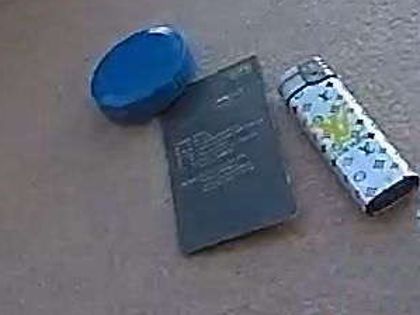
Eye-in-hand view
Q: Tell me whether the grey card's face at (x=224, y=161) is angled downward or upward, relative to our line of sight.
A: up
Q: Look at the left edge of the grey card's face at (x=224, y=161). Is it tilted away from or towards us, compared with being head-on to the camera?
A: away
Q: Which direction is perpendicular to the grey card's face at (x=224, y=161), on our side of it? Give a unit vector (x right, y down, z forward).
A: [-0.45, -0.60, -0.66]
